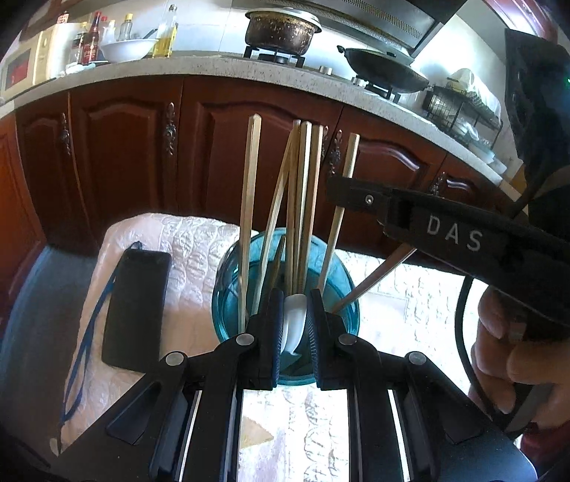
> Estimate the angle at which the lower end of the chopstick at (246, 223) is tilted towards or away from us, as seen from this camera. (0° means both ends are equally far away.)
away from us by 32 degrees
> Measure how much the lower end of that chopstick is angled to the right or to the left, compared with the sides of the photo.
to the left by 4 degrees
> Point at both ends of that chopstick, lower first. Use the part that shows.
(242, 332) and (257, 114)
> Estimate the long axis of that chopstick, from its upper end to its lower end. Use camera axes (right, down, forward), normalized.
(-0.13, 0.87, 0.47)
